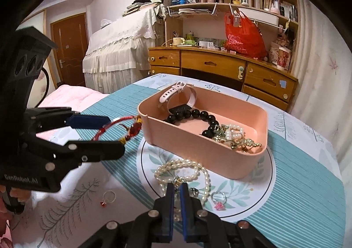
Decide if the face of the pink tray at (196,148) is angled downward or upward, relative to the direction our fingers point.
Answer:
downward
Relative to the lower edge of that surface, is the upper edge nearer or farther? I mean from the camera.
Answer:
nearer
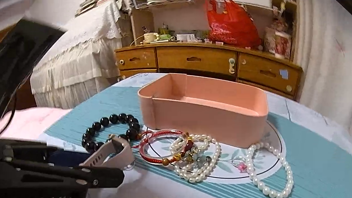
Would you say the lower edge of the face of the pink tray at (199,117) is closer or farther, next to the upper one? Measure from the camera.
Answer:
farther
